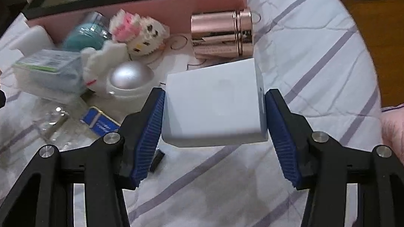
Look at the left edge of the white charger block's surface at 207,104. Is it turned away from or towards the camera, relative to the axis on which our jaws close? away
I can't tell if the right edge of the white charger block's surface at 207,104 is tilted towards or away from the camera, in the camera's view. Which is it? towards
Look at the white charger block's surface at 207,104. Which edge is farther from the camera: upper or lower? upper
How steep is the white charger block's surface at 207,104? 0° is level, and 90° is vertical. 6°
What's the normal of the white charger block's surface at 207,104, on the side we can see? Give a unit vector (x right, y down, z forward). [-0.24, -0.33, -0.91]
